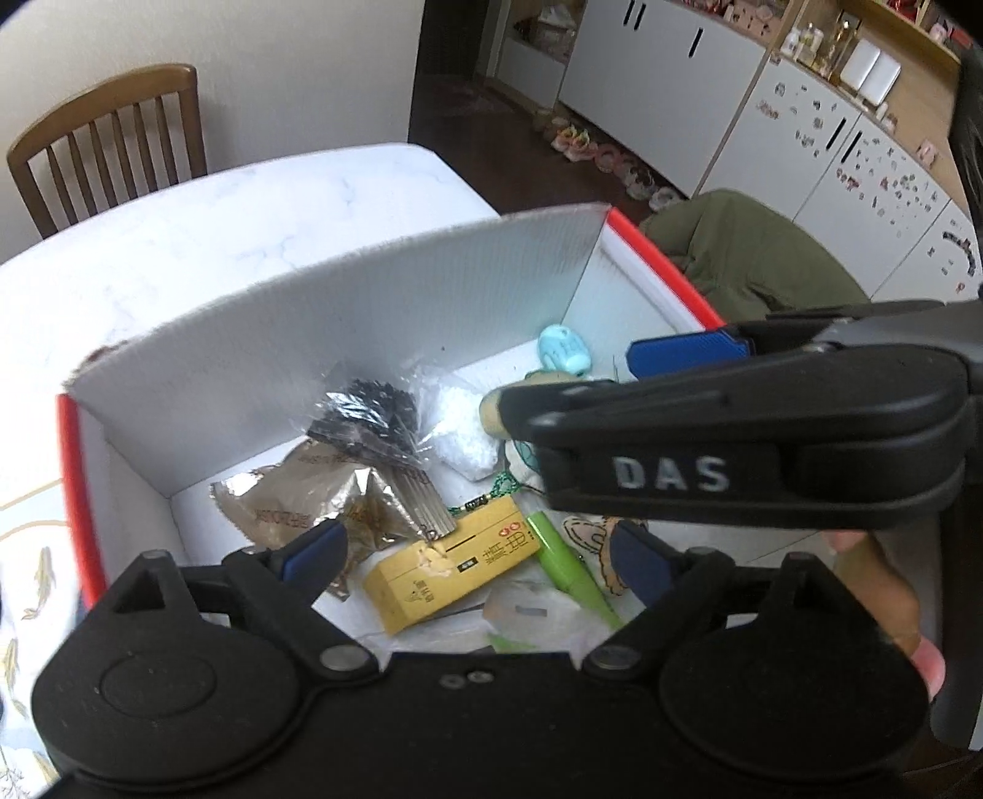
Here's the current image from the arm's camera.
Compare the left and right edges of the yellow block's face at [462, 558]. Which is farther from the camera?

The right edge.

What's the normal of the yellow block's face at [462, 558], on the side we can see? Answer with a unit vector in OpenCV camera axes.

(0.23, -0.48, -0.84)

